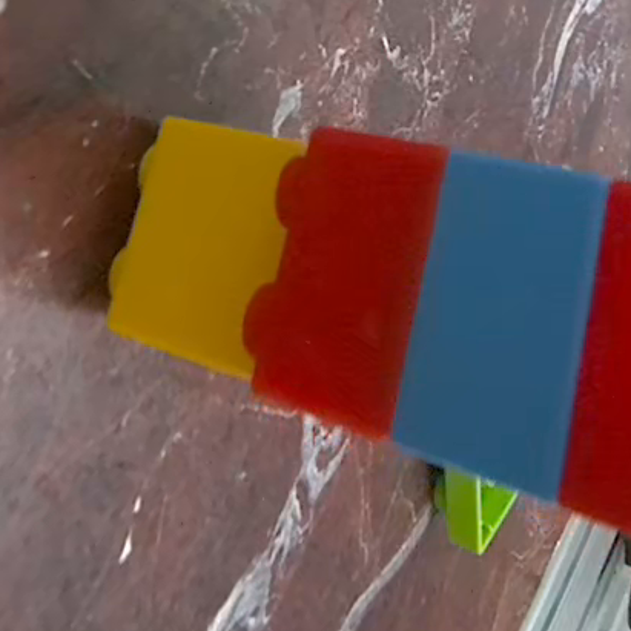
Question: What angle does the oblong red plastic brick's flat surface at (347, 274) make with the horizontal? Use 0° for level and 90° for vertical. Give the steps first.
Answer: Normal (right, down, forward): (-0.55, -0.16, -0.82)
Up: (0.83, 0.25, -0.50)
Result: 85°

